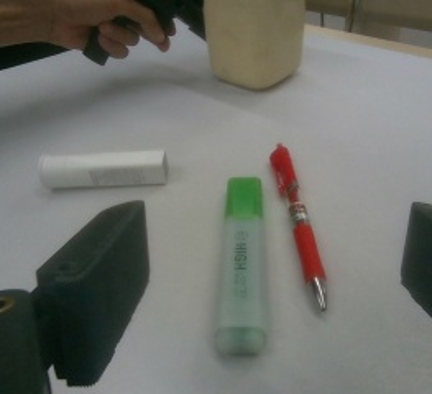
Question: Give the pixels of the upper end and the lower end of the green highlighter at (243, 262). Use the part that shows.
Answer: (244, 177) and (242, 355)

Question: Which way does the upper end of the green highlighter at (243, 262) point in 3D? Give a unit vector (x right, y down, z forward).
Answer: (0.07, -0.65, 0.76)

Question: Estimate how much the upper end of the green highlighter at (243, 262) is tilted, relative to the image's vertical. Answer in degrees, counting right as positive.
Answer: 1

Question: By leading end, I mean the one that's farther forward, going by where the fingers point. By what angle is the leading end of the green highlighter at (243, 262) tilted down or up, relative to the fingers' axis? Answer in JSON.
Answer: {"direction": "up", "degrees": 22}

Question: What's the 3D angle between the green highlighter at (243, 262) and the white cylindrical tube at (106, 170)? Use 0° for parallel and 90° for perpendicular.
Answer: 86 deg

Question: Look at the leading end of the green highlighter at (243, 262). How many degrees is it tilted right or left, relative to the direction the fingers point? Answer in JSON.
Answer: {"direction": "right", "degrees": 1}

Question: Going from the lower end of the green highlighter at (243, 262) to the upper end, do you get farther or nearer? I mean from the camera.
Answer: Farther

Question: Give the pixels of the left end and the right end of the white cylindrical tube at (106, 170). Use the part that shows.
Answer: (39, 174) and (167, 167)

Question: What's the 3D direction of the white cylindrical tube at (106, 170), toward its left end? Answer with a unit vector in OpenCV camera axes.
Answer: (-1.00, 0.05, 0.04)

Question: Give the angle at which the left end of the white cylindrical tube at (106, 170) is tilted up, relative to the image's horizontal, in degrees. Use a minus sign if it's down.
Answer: -3

